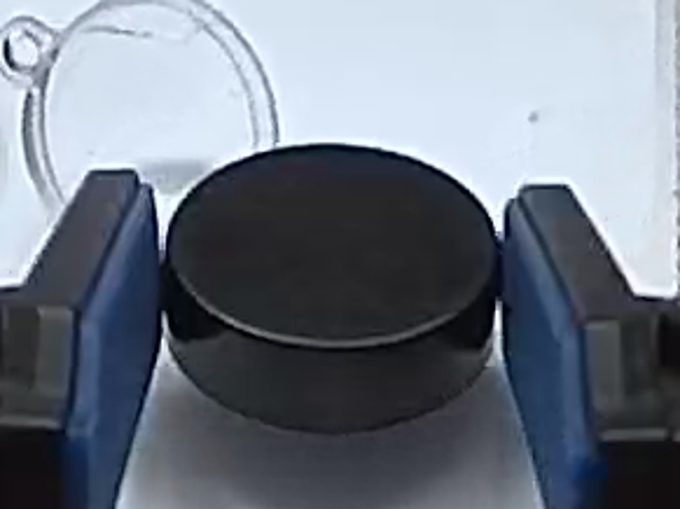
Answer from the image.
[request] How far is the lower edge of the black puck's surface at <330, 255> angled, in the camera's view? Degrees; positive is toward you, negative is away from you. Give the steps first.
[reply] Normal (right, down, forward): x=0.01, y=-0.51, z=-0.86
Result: 30
